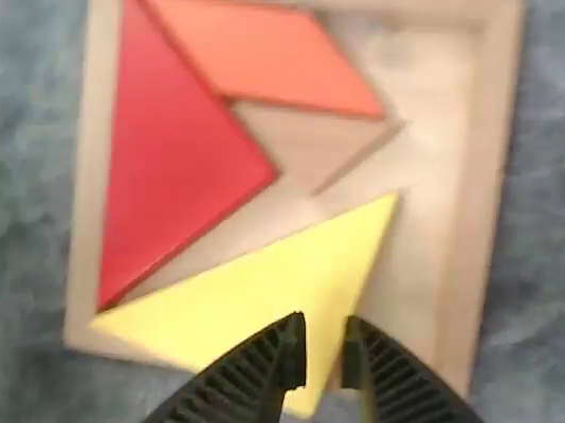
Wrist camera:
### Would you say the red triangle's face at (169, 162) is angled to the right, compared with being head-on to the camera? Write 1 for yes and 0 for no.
0

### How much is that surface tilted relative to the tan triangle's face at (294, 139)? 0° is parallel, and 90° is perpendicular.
6°

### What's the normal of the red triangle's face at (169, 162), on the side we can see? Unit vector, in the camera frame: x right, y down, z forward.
[-0.24, -0.01, -0.97]

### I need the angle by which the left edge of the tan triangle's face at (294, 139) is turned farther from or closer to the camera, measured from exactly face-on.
16° farther from the camera

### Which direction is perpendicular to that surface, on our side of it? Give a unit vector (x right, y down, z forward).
[-0.29, 0.08, -0.95]

